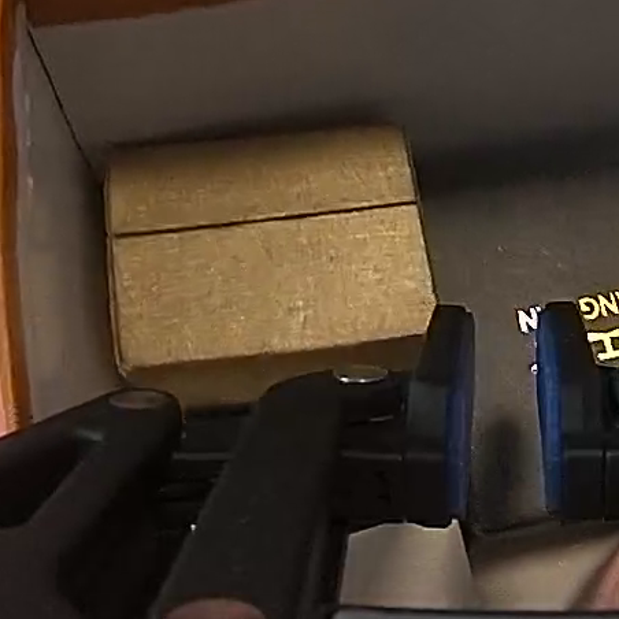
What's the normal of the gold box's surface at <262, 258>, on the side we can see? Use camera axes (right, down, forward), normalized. [0.02, -0.28, -0.96]
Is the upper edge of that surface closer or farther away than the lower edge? Farther away.
